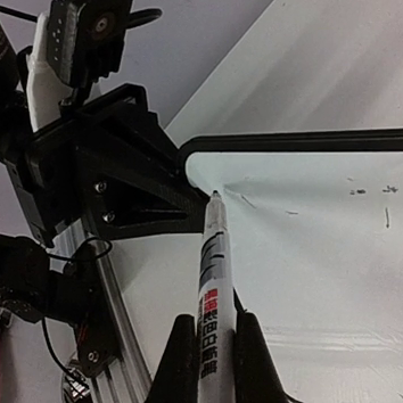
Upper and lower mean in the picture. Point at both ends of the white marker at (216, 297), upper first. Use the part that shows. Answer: (215, 191) and (217, 402)
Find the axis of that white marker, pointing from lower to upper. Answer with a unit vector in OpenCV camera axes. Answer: x=0.03, y=-0.45, z=0.89
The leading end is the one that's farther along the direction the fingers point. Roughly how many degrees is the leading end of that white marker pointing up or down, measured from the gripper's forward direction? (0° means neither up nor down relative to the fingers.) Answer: down by 10 degrees
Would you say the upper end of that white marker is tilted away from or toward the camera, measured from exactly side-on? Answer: away
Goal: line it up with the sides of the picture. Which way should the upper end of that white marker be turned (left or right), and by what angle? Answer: turn it right by 1 degree
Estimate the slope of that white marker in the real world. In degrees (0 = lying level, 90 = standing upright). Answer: 25 degrees
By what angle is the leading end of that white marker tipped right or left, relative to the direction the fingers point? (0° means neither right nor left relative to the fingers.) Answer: left by 1 degree
